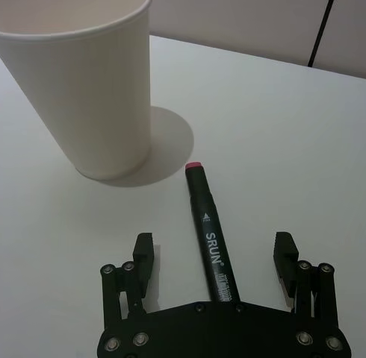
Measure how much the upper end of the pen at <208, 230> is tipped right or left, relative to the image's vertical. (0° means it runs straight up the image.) Left by 13°
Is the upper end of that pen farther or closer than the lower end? Farther
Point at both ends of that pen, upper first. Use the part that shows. <192, 162> and <225, 304>
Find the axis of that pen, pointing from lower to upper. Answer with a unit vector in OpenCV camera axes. [-0.15, -0.79, 0.60]
